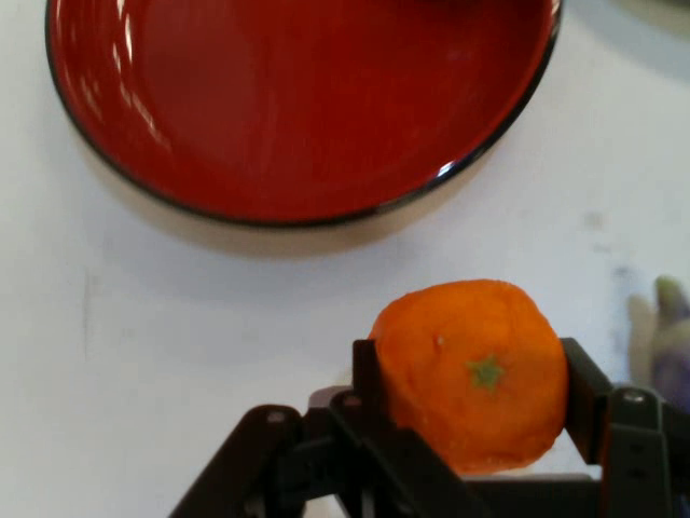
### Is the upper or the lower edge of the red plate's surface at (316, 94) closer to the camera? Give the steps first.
Normal (right, down, forward): x=-0.11, y=-0.31, z=-0.95
Result: the lower edge

